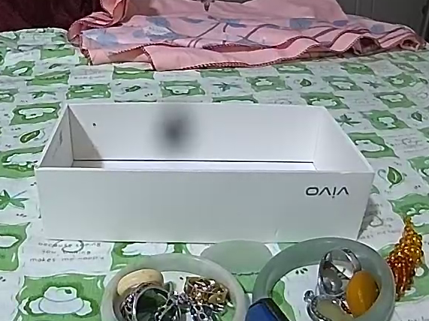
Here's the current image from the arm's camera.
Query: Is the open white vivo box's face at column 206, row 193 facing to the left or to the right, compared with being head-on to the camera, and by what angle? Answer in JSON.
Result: {"direction": "right", "degrees": 6}
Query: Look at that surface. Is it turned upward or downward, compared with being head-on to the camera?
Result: Down
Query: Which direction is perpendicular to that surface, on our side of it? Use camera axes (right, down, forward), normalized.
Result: (0.12, 0.45, -0.88)
